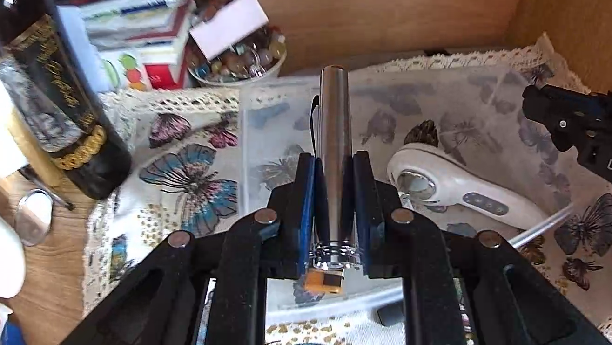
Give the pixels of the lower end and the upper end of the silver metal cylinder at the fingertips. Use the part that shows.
(x=336, y=269) and (x=335, y=65)
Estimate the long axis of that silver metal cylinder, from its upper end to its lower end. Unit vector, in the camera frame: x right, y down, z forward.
(-0.06, 0.85, -0.52)
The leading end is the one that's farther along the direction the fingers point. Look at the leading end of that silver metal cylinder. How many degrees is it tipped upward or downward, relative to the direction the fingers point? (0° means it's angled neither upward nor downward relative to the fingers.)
27 degrees up
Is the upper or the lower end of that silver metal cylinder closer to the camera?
Lower
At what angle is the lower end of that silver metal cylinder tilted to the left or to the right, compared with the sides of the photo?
0 degrees
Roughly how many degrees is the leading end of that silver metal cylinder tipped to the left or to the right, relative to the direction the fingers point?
0 degrees
